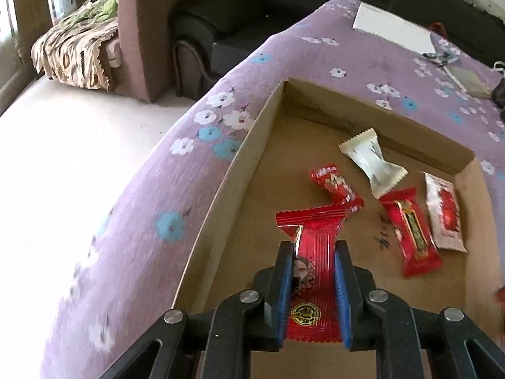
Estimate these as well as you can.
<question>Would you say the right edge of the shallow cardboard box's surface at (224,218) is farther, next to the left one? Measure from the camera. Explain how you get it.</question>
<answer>Normal (right, down, forward): x=0.93, y=0.20, z=-0.30
Result: Yes</answer>
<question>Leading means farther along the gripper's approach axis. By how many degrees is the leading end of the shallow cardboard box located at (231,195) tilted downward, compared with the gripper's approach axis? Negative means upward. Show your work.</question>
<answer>Ends: upper (285,83); lower (188,312)
Axis, lower to upper (right, down, forward): x=0.33, y=-0.82, z=0.47
Fingers: x=0.22, y=-0.29, z=0.93
Result: -40</answer>
